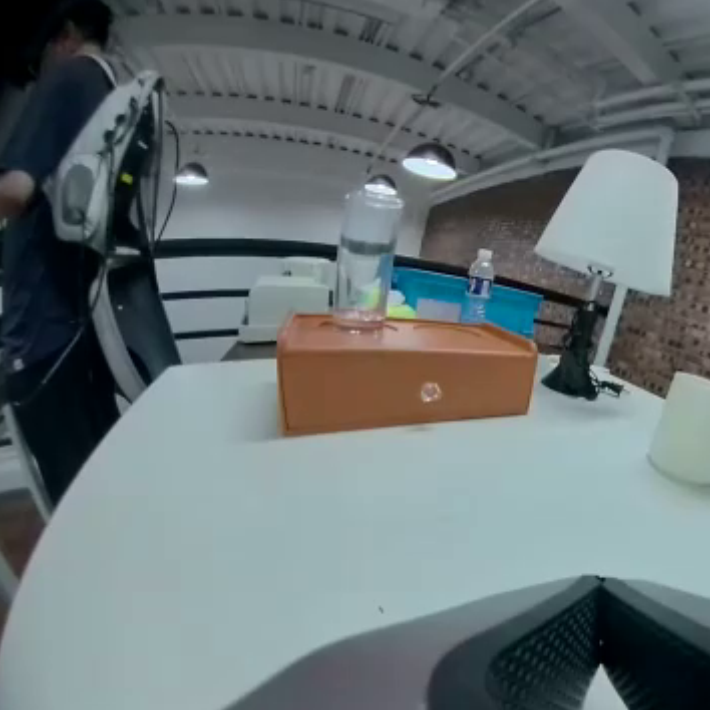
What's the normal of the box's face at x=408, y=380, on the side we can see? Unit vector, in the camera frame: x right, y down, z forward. (0.10, 0.20, -0.97)
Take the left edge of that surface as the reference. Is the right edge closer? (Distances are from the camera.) no
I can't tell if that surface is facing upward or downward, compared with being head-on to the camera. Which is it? down
